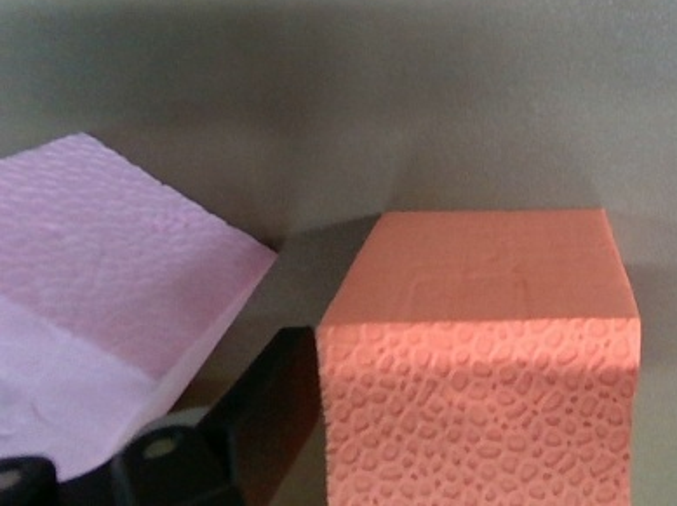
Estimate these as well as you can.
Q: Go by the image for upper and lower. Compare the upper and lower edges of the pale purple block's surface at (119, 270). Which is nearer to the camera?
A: the lower edge
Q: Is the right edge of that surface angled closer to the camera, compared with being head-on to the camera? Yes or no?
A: no
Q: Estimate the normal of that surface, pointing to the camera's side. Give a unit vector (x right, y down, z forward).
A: [0.48, -0.75, -0.46]
